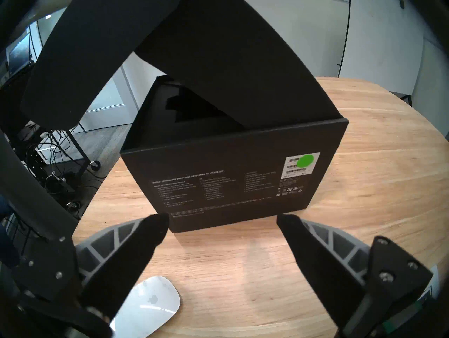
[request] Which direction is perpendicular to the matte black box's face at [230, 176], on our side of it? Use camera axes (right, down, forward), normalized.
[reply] x=0.16, y=0.70, z=-0.70
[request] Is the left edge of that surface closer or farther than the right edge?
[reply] Closer
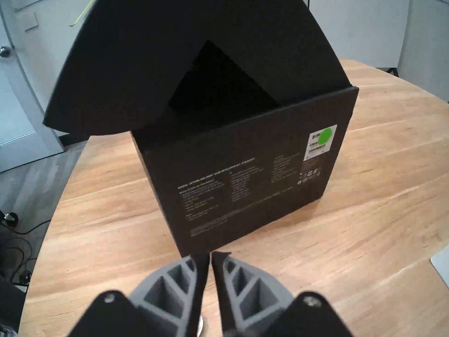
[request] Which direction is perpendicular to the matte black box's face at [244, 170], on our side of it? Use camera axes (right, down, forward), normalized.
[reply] x=0.47, y=0.55, z=-0.69
